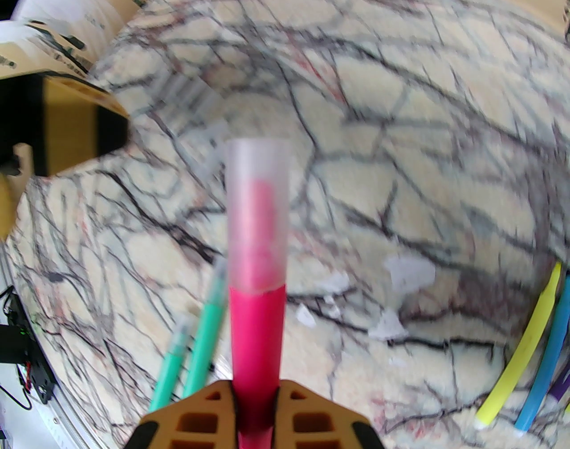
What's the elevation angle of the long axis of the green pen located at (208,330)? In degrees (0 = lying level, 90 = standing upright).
3°

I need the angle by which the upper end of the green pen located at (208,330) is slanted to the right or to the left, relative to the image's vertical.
To the right by 15°

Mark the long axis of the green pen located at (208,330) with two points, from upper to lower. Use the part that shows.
(227,258) and (190,400)

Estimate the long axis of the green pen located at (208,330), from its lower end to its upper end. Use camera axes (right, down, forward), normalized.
(0.23, -0.94, 0.23)

